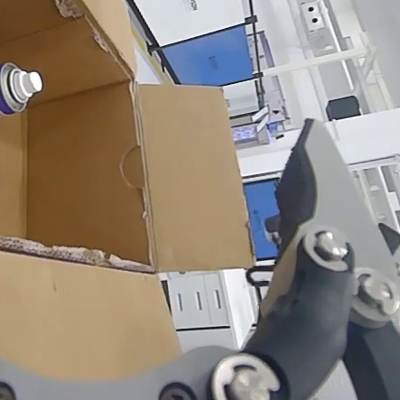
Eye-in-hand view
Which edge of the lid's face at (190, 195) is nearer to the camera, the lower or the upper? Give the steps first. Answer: Normal (right, down, forward): [0.45, -0.24, -0.86]
Result: The lower edge.
